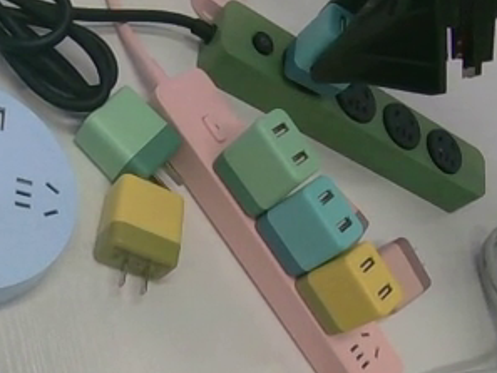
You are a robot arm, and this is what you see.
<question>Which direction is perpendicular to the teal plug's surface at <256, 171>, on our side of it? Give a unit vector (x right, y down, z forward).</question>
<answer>[-0.57, 0.36, -0.74]</answer>
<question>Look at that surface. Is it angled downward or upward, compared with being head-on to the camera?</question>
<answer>Down.</answer>
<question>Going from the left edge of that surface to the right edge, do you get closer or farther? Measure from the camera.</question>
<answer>Closer.</answer>
